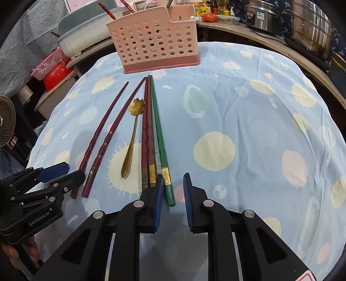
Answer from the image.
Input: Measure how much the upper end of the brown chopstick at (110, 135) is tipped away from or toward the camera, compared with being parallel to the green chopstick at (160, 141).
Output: 14 degrees toward the camera
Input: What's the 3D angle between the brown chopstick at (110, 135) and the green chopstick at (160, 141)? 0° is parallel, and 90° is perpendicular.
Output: 22 degrees
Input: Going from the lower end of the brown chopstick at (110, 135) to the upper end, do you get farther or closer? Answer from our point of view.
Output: farther
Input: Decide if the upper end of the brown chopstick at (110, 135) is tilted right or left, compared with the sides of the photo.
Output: right
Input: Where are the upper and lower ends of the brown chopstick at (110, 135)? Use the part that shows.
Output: (145, 77) and (84, 197)
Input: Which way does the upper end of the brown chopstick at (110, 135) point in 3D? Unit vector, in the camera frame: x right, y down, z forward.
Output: (0.21, -0.82, 0.53)
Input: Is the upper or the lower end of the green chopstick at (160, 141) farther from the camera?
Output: the upper end
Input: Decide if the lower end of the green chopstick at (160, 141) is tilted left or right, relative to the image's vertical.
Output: right
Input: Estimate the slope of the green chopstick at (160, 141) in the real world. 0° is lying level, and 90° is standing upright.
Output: 0 degrees
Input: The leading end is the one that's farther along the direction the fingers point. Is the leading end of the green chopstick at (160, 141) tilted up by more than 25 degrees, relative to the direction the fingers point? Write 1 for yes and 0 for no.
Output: 1
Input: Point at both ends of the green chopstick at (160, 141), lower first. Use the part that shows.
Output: (172, 206) and (151, 75)
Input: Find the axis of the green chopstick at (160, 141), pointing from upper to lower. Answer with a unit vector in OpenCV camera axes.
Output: (0.18, 0.80, -0.58)
